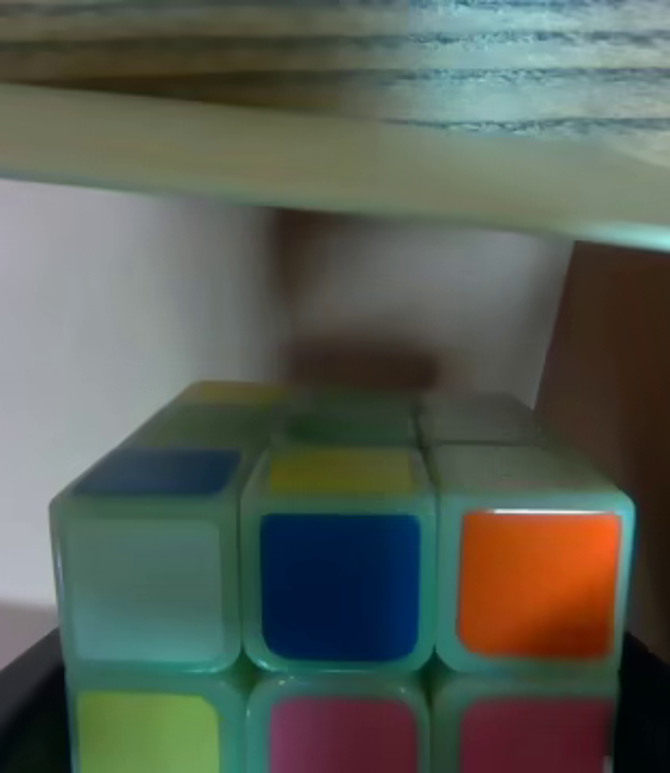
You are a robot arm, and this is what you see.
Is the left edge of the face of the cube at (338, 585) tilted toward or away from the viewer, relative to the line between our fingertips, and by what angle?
3° away

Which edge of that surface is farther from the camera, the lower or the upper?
lower

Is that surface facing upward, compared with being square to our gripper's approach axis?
yes

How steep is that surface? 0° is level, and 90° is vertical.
7°

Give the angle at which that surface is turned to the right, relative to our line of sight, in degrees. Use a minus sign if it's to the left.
-3

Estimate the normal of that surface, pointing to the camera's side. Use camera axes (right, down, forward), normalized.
x=-0.05, y=0.28, z=-0.96

